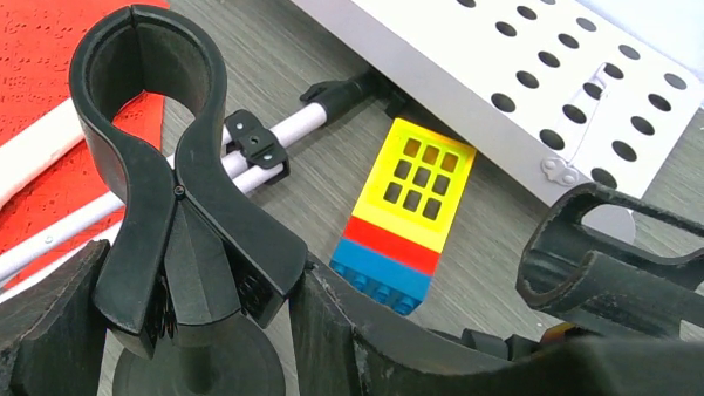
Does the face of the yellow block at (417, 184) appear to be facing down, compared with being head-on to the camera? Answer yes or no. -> no
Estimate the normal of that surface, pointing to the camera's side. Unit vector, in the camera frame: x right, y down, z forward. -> (0.19, -0.49, -0.85)
